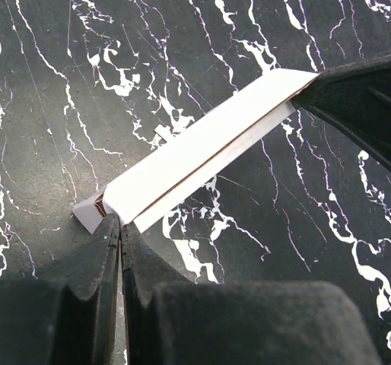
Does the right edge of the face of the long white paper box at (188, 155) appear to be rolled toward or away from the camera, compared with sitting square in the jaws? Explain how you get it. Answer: Normal (right, down, forward): (-0.03, -0.58, -0.82)
Line between the fingertips: (0.98, 0.00, 0.21)
Result: Toward
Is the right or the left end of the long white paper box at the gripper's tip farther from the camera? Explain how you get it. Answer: Ends: right (312, 67); left (88, 234)
Axis, left to right (right, down, forward): (0.73, -0.57, 0.38)
Result: Right
